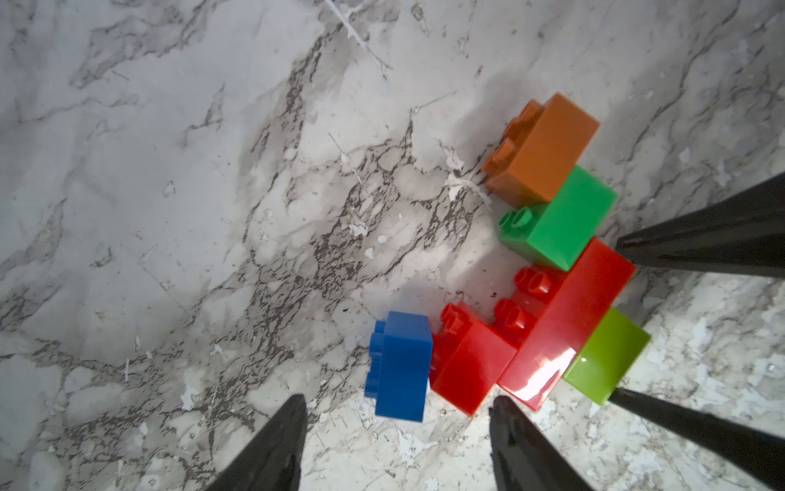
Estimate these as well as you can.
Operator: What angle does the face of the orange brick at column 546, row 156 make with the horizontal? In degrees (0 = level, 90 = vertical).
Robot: 3 degrees
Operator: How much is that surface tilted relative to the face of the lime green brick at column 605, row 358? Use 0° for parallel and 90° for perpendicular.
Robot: 3 degrees
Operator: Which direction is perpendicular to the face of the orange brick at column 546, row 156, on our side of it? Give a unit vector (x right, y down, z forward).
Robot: x=-0.08, y=0.06, z=-1.00
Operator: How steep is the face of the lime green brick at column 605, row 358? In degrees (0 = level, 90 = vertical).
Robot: 2 degrees
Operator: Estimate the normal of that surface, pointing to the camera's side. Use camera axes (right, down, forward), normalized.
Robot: x=-0.03, y=0.08, z=-1.00
